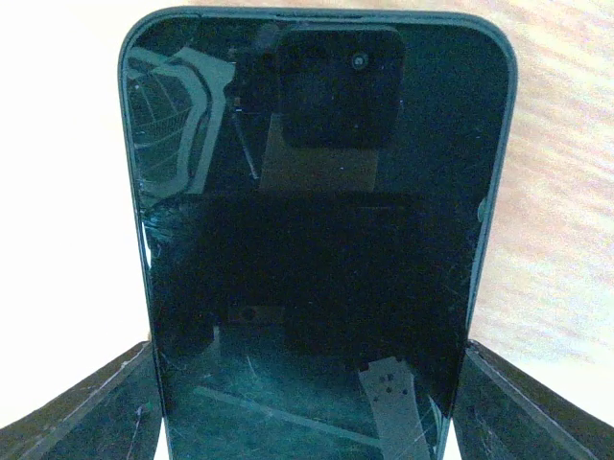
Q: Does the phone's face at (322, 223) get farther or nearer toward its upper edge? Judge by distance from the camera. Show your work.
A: Normal (right, down, forward): x=-0.01, y=0.31, z=-0.95
Result: nearer
